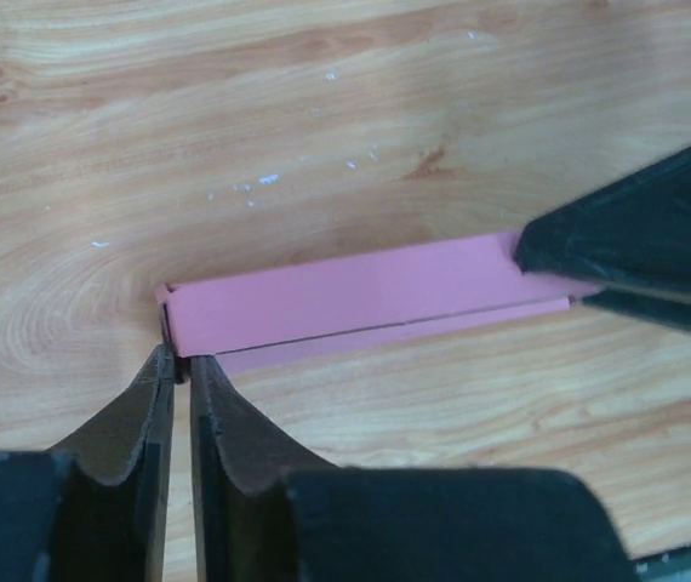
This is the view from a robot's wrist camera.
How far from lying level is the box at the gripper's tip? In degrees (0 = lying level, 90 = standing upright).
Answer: 1 deg
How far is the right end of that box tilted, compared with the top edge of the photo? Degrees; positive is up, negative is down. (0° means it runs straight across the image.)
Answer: 11
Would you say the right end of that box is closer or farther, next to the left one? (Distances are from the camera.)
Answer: farther
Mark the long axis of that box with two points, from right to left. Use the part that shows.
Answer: (592,259) and (163,339)
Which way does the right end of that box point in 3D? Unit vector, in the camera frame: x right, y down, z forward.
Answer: (0.92, -0.18, 0.34)
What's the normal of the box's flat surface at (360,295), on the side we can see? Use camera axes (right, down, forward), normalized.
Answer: (0.32, -0.17, -0.93)
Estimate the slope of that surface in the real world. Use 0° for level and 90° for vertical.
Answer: 11 deg
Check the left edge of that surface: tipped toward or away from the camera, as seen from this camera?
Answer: toward
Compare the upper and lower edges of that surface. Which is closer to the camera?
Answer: lower
